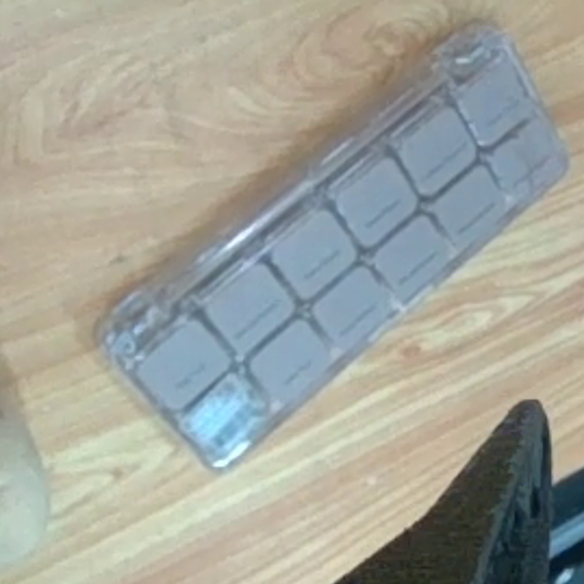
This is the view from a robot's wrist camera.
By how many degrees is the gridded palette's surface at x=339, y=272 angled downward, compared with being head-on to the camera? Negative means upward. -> 23
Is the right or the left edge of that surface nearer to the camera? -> left
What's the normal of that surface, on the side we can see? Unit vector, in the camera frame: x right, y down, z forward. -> (0.44, 0.35, -0.83)
